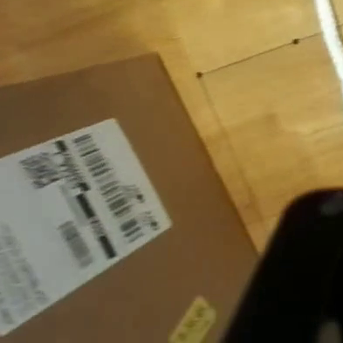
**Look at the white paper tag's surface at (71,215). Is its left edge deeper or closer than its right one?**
Closer

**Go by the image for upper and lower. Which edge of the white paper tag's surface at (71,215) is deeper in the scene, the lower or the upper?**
Upper

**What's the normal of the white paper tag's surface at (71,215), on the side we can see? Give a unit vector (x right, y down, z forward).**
[0.69, -0.32, -0.65]

